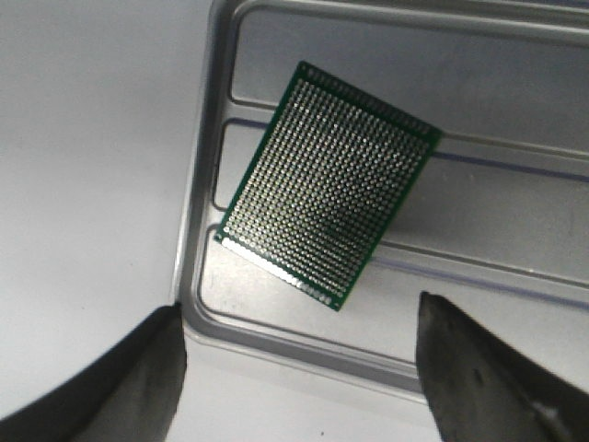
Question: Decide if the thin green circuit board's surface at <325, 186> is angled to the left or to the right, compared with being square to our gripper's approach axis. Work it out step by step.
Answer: Normal (right, down, forward): [-0.21, 0.12, -0.97]
Fingers: [0.00, -0.37, 0.93]
Result: left

